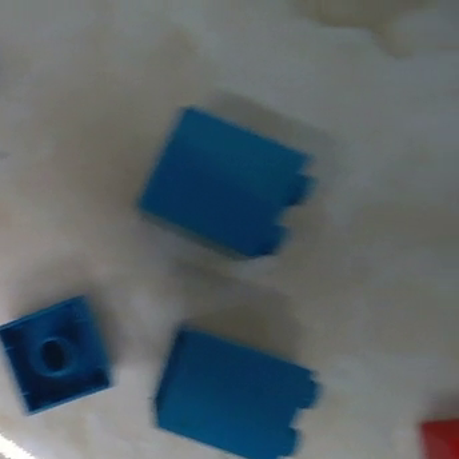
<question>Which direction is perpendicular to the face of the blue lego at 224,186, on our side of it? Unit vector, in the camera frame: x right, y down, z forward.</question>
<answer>[0.16, -0.07, -0.99]</answer>
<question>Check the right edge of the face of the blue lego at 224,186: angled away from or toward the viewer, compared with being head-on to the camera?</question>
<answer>away from the viewer</answer>
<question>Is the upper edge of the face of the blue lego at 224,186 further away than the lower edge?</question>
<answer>yes</answer>
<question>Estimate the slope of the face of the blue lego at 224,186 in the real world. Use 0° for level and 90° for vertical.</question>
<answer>0 degrees</answer>
